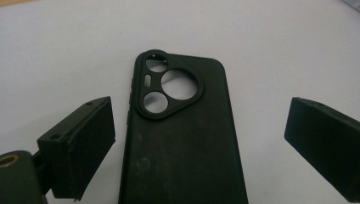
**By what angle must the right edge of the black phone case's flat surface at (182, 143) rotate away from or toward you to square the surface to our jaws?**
turn it toward me by 11°

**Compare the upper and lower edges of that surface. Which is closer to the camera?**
lower

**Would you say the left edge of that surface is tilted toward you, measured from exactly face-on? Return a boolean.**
true

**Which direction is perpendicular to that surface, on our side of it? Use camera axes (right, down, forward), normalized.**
x=0.19, y=-0.47, z=-0.87

